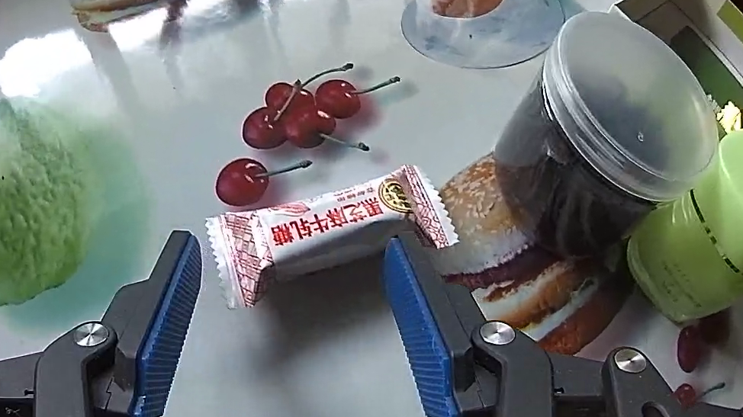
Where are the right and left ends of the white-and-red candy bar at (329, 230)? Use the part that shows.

(444, 188) and (212, 267)

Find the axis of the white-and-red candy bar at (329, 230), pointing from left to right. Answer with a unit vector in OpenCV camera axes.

(0.88, -0.31, 0.36)

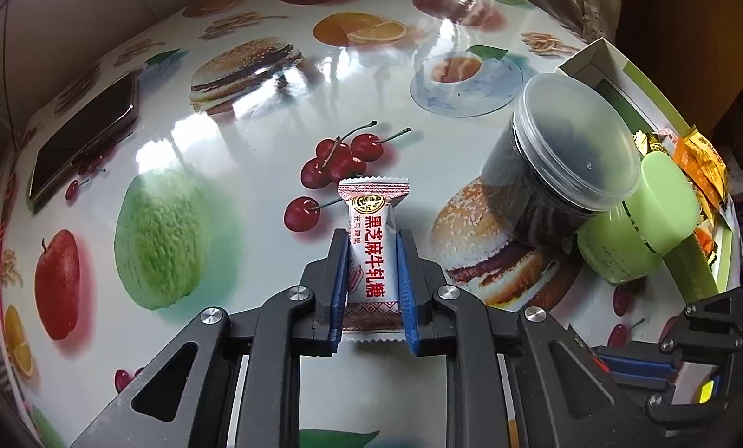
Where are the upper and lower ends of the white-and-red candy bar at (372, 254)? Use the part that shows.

(370, 177) and (375, 330)

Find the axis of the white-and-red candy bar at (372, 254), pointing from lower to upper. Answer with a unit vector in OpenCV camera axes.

(-0.03, -0.93, 0.37)

